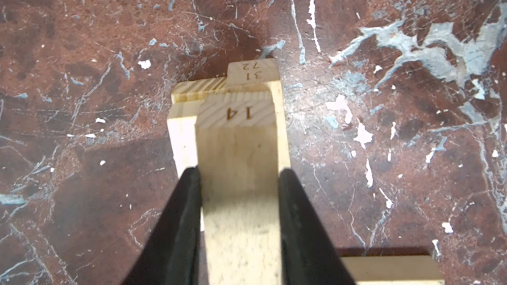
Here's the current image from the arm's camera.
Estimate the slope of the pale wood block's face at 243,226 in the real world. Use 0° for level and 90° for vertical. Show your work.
Normal (right, down, forward): [0.02, 0.71, -0.70]
Up: [0.02, 0.57, -0.82]
Result: 10 deg.

